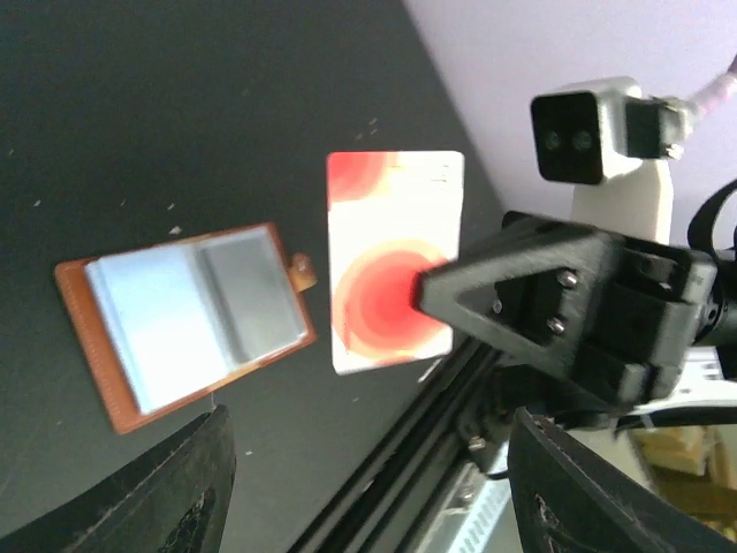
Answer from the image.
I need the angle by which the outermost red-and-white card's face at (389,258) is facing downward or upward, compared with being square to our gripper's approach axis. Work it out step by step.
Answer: Normal (right, down, forward): (0.33, 0.22, -0.92)
Fingers: (0.02, -0.42, 0.91)
Result: 11 degrees up
